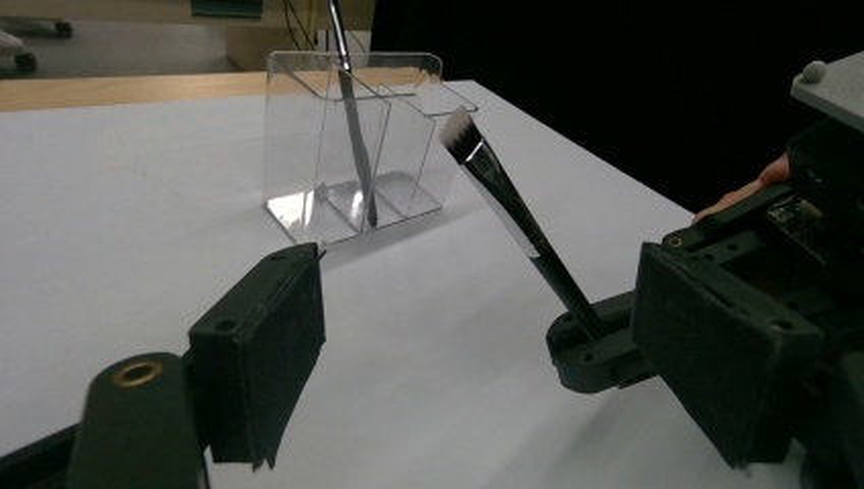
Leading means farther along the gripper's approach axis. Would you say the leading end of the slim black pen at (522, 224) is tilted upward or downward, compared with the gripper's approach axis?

downward

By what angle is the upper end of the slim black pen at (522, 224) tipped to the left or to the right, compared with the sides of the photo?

to the left by 35 degrees

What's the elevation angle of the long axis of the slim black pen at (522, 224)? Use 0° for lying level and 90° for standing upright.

41 degrees

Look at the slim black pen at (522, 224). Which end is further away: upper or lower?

the lower end

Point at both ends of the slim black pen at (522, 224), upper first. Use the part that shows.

(447, 116) and (600, 337)

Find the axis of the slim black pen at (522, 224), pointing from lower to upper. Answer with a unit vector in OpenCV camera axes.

x=-0.54, y=-0.56, z=-0.63

